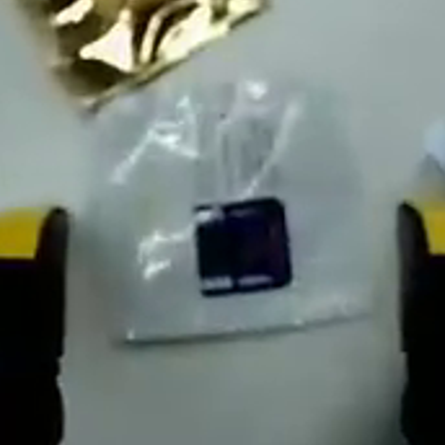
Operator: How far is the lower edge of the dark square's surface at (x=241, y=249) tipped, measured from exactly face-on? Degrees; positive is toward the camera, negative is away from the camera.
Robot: 6
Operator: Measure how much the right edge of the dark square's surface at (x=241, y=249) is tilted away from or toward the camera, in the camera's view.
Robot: away by 1 deg
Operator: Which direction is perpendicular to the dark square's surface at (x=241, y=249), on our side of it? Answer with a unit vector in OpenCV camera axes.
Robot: (-0.01, -0.15, -0.99)
